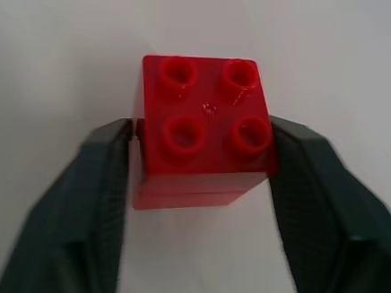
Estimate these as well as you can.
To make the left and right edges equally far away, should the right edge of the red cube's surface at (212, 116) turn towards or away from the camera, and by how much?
Turn it 15 degrees towards the camera.
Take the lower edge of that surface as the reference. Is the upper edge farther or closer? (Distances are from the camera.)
Farther.
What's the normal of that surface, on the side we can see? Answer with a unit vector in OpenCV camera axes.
(0.20, -0.32, -0.93)
